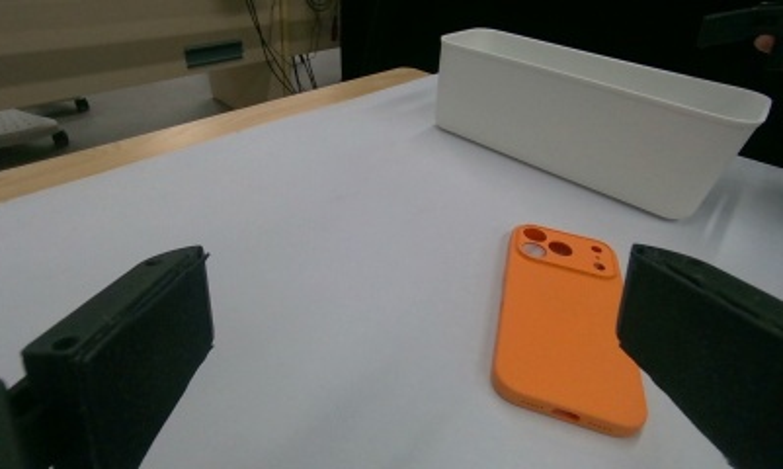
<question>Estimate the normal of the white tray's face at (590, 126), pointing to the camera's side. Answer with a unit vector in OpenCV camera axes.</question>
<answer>[-0.64, 0.47, -0.60]</answer>
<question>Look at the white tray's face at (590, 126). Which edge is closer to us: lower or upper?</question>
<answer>Upper</answer>
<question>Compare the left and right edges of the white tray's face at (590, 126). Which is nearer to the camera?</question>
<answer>Right</answer>
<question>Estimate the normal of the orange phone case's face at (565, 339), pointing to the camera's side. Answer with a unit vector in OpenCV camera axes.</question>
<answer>[0.09, -0.78, -0.61]</answer>
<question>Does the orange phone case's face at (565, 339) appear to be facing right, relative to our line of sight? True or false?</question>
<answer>True</answer>
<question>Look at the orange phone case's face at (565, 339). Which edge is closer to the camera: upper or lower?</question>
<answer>Lower</answer>
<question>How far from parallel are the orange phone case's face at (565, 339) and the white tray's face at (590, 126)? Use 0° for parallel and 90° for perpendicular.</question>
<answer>87 degrees</answer>
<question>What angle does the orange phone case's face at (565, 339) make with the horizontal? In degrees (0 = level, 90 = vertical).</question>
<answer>1 degree</answer>
